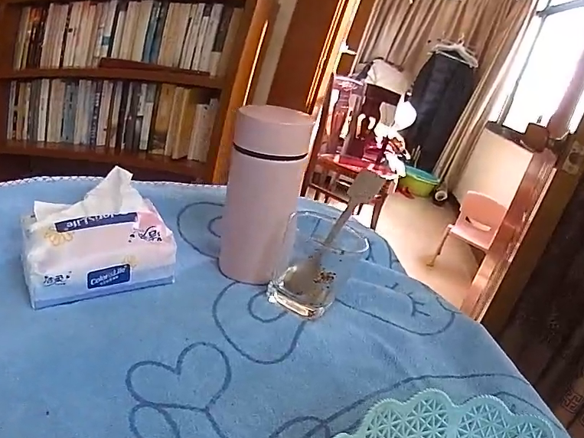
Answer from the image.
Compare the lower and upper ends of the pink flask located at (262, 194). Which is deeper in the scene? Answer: the lower end
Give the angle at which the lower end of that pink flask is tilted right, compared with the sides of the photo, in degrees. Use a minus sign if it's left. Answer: -12
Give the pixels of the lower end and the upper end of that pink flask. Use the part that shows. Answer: (245, 282) and (282, 107)
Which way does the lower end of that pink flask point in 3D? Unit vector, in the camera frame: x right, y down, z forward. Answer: [-0.21, 0.90, 0.39]
